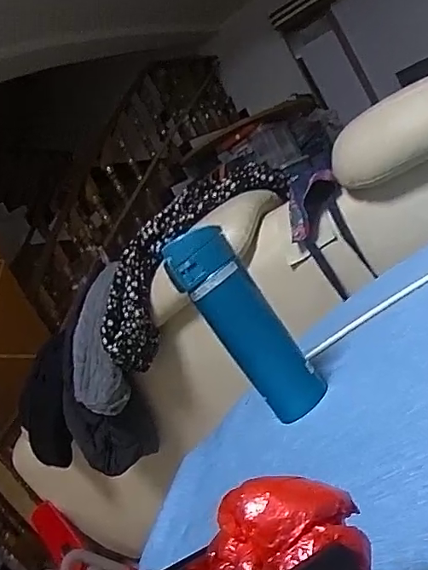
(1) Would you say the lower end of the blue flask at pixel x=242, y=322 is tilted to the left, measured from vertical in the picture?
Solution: no
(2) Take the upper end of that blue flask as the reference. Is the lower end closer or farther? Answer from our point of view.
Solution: farther
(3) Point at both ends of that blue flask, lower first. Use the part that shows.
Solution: x=308, y=411 and x=183, y=231
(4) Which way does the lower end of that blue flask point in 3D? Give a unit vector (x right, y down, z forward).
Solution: [0.59, 0.80, 0.11]
